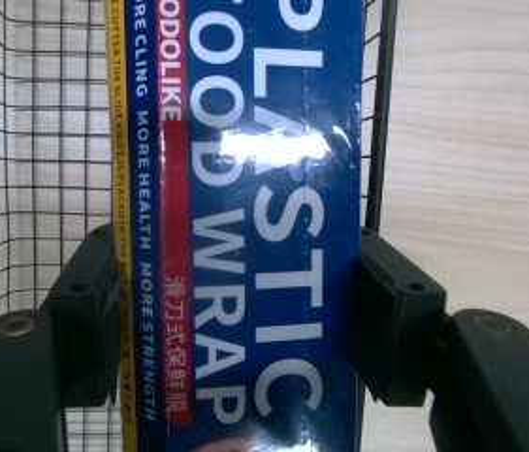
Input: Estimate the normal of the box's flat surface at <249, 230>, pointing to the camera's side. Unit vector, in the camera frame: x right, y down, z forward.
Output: [0.30, 0.05, -0.95]
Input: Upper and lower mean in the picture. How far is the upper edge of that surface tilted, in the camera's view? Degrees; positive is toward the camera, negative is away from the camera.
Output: 4
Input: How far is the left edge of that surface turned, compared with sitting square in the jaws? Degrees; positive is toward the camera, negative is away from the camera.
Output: 7
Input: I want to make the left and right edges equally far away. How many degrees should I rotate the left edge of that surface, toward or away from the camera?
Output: Turn it away from the camera by 15 degrees.
